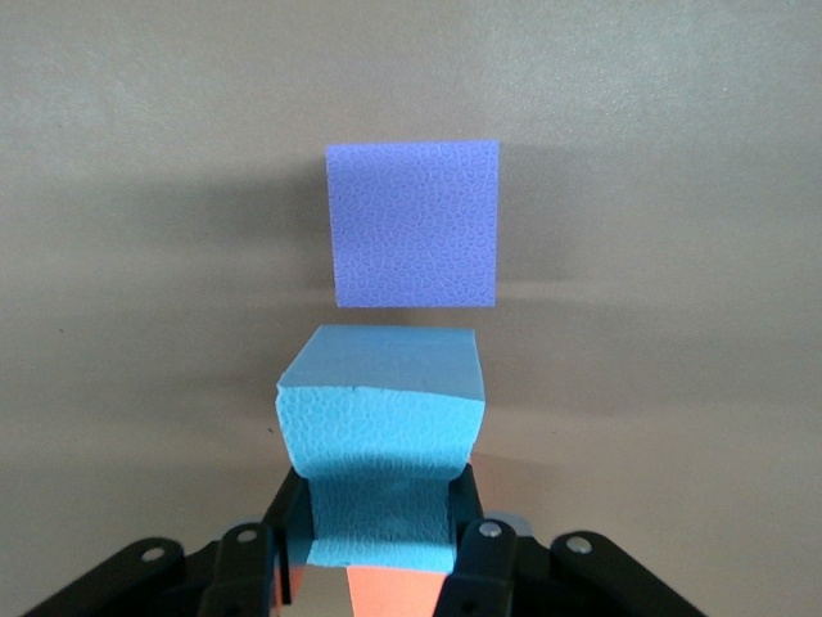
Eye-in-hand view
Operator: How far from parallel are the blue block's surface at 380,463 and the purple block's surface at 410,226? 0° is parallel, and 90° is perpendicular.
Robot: 6°
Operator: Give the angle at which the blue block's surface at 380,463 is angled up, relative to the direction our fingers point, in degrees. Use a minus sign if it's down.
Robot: -7
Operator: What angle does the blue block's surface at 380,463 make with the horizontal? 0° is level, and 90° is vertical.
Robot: 5°
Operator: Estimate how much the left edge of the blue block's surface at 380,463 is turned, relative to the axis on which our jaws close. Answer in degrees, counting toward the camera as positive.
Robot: -4
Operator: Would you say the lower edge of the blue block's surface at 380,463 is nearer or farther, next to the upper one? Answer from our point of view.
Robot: farther
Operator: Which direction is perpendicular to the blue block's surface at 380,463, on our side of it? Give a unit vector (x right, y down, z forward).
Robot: (-0.07, 0.23, -0.97)
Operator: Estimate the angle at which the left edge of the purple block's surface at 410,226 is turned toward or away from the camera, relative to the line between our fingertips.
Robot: away from the camera by 6°
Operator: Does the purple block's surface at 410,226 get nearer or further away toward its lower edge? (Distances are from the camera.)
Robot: further away
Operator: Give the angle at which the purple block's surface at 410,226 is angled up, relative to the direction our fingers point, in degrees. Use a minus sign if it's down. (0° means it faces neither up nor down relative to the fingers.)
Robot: -12
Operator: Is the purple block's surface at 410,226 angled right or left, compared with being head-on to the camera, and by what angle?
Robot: left by 5°
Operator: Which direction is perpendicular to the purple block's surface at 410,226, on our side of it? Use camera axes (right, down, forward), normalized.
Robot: (-0.09, 0.32, -0.94)
